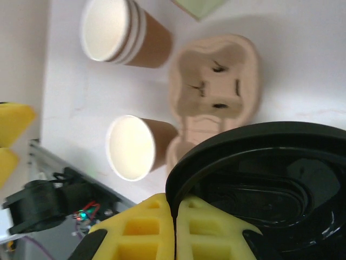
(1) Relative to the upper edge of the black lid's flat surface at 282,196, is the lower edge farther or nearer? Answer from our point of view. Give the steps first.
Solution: Normal (right, down, forward): (-0.19, 0.44, -0.88)
Result: farther
